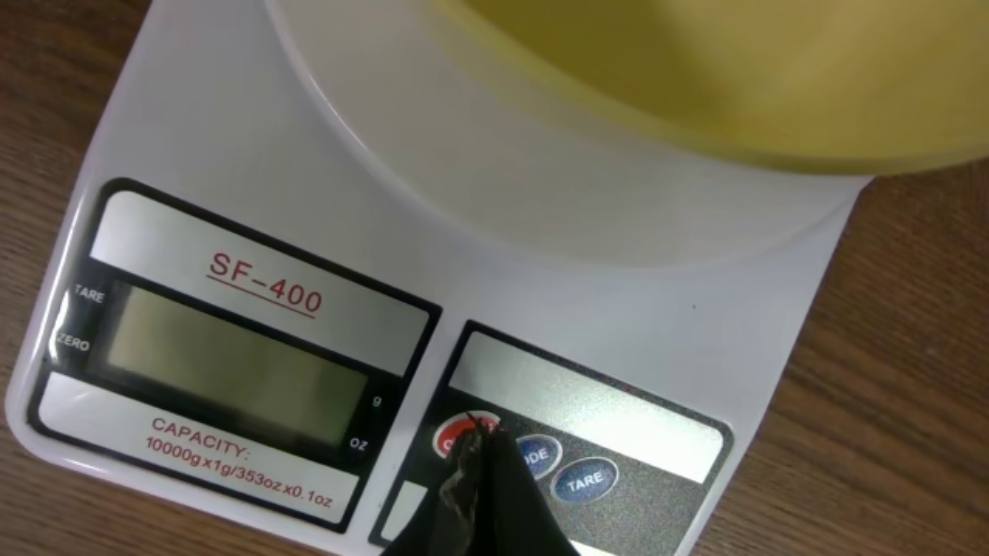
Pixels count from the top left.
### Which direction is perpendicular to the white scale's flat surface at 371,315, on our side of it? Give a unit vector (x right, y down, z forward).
[0.09, 0.16, -0.98]

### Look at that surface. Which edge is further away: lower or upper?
The lower edge.

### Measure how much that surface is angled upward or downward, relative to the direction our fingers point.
17° upward.

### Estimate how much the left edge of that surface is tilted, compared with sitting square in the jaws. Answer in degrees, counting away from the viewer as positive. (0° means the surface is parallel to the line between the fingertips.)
-5

